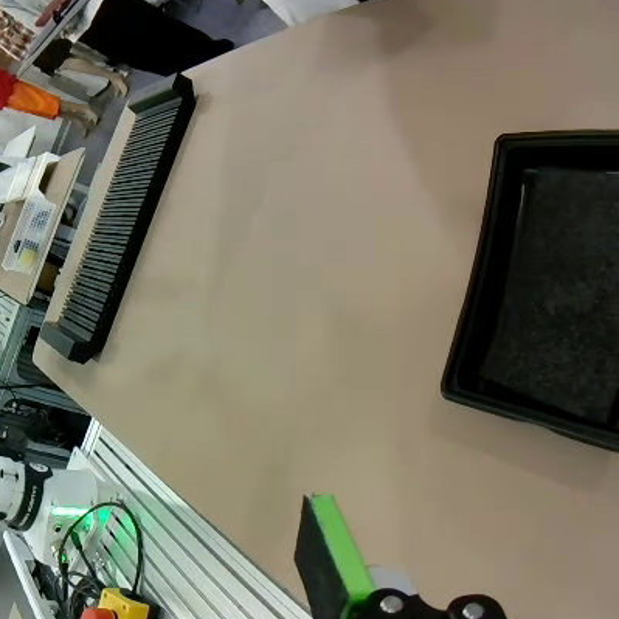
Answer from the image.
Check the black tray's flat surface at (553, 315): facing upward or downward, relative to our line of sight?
Upward.
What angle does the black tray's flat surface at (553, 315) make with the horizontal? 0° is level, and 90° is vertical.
1°.
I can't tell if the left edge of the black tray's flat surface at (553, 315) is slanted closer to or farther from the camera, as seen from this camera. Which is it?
Farther from the camera.
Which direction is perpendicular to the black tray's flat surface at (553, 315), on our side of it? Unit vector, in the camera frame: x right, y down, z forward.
[-0.66, -0.34, -0.67]
